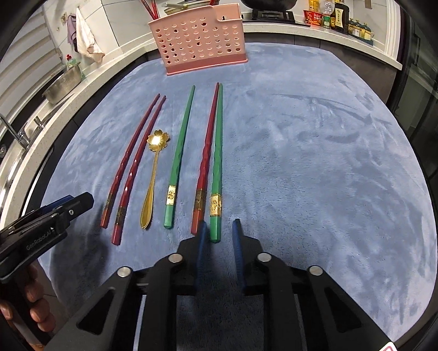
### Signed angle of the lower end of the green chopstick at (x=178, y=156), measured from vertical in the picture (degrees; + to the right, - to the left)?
-10

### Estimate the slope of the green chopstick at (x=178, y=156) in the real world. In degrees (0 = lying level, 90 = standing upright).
1°

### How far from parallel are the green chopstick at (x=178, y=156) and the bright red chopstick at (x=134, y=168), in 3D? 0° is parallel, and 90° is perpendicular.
2°

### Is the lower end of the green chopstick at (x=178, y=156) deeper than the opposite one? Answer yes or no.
no

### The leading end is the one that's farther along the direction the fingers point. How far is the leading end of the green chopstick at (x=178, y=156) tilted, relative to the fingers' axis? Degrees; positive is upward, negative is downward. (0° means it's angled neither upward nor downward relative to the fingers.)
44

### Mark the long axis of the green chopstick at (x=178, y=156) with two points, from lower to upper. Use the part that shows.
(x=168, y=228) and (x=194, y=85)

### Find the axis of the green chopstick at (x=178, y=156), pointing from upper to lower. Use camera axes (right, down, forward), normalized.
(0.01, 0.83, -0.56)

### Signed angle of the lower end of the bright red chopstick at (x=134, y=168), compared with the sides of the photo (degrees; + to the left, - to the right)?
19

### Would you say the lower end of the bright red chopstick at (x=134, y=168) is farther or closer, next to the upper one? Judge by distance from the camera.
closer

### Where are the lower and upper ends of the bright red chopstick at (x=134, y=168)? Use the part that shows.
(x=115, y=244) and (x=165, y=95)

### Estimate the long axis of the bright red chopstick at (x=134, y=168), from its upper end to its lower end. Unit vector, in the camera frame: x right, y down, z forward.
(-0.03, 0.84, -0.54)

